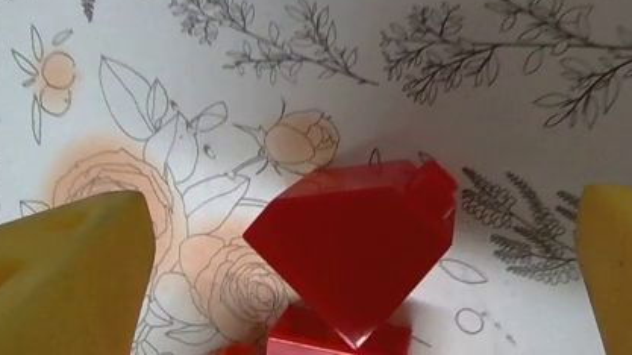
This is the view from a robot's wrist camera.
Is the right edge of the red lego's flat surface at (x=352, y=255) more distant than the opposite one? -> No.
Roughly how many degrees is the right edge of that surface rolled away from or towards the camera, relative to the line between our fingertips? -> 11 degrees towards.
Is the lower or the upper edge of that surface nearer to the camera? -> Upper.
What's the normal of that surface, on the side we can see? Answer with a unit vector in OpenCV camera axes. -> x=-0.27, y=0.19, z=-0.95
